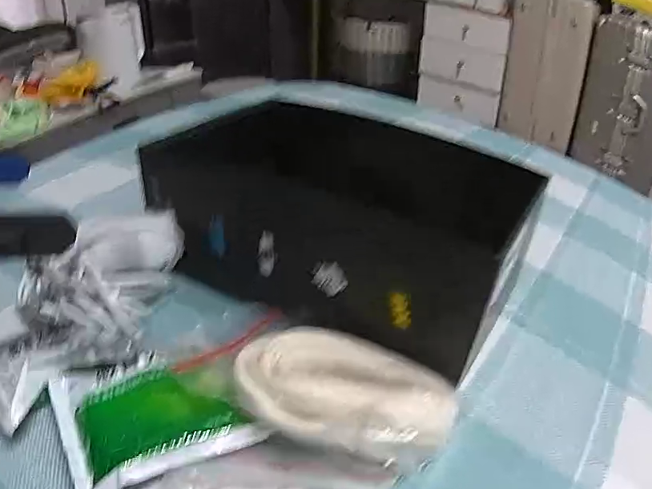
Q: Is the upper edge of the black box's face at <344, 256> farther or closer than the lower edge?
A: closer
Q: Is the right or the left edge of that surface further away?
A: the left edge
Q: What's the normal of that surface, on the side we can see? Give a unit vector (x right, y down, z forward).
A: (-0.53, 0.41, -0.74)
